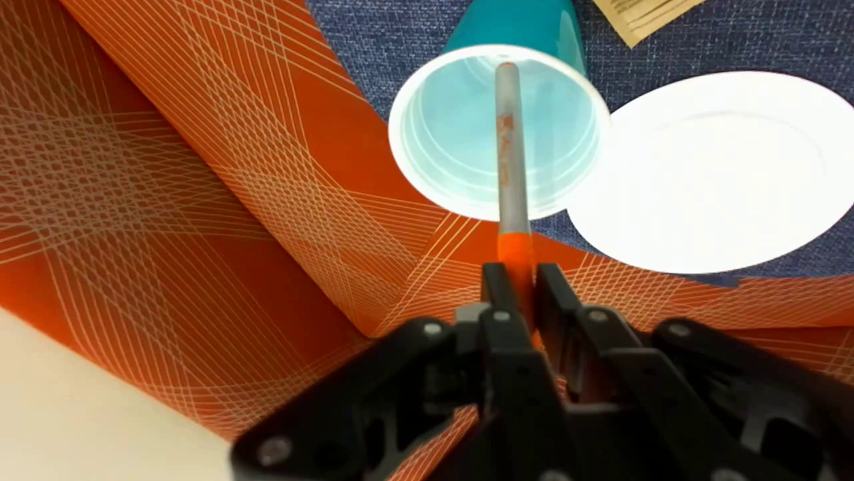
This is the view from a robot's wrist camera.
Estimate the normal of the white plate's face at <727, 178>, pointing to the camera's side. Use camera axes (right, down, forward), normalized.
[-0.22, 0.74, -0.63]
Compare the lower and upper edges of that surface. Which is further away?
lower
